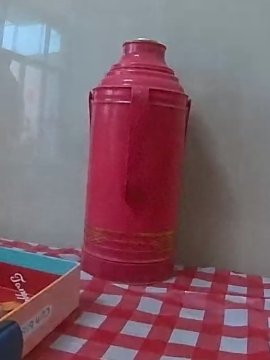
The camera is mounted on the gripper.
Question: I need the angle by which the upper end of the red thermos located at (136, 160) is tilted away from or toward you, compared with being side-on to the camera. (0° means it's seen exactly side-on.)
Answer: 3° toward

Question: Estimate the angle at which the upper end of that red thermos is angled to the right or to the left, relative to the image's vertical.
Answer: 3° right

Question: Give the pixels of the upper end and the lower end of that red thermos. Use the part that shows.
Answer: (143, 39) and (130, 283)

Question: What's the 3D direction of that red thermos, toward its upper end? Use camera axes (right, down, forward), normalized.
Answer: [0.05, -0.99, -0.10]

